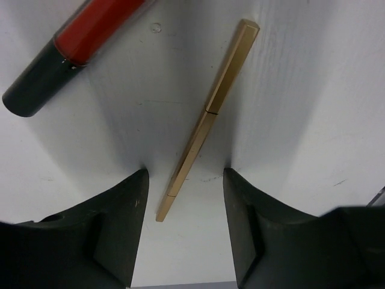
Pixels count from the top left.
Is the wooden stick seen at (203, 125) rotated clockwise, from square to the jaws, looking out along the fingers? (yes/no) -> yes
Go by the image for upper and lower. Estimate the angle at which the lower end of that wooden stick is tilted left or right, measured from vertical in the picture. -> 25 degrees left
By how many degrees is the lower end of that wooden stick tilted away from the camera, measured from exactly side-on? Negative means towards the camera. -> 46
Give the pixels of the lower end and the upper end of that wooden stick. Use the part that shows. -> (158, 221) and (252, 21)
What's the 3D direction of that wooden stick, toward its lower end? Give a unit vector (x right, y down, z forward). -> x=-0.31, y=0.68, z=0.67
